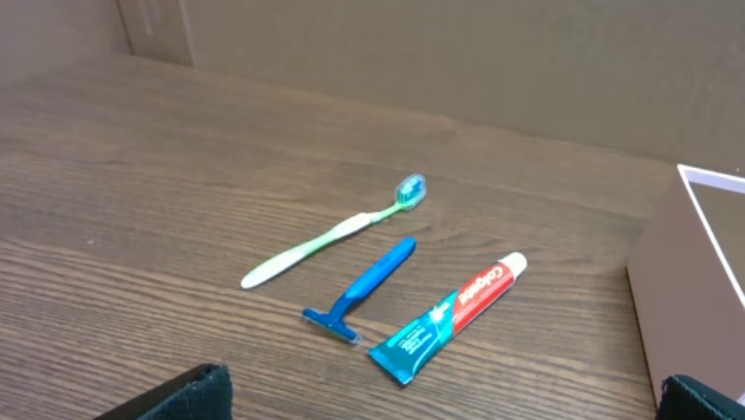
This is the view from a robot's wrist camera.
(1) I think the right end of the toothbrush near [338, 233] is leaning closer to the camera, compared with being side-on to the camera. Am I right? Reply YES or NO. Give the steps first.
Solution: Ends: right [430, 188]; left [239, 282]
Axis, left to right (right, down, forward): (0.74, -0.36, 0.56)
Result: NO
